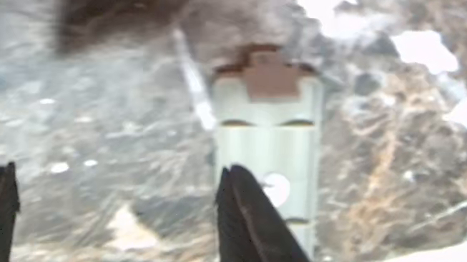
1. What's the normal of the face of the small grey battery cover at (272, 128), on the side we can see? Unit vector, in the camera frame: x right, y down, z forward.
(0.11, 0.66, -0.74)
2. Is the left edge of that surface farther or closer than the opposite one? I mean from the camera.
closer
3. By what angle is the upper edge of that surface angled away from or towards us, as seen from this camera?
towards by 41°
